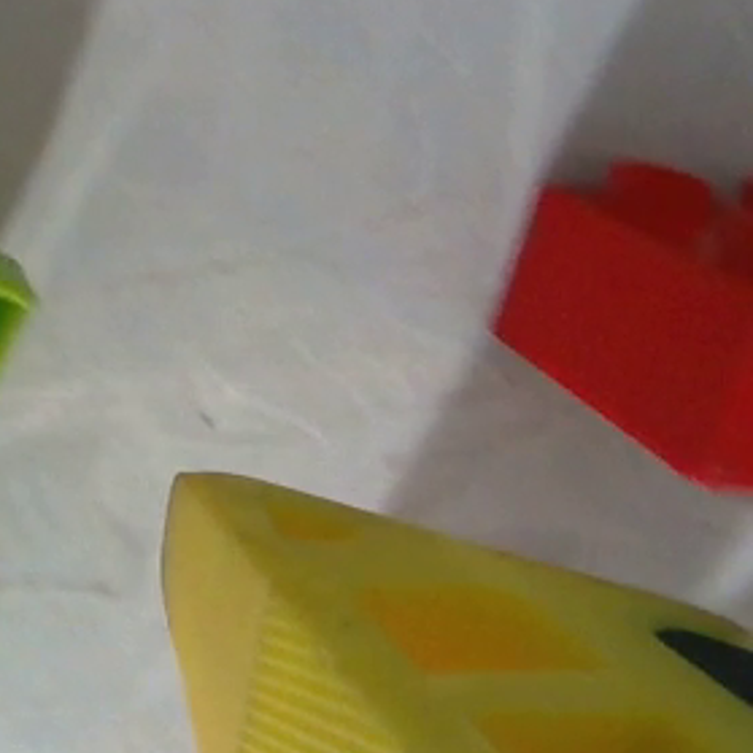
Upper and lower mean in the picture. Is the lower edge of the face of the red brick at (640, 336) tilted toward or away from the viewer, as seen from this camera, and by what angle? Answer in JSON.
{"direction": "toward", "degrees": 2}
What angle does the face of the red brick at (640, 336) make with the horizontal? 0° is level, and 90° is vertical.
89°
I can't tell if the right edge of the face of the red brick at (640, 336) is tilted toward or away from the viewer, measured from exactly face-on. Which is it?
toward
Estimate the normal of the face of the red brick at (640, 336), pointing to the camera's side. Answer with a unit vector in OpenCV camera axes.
(-0.87, -0.03, -0.49)
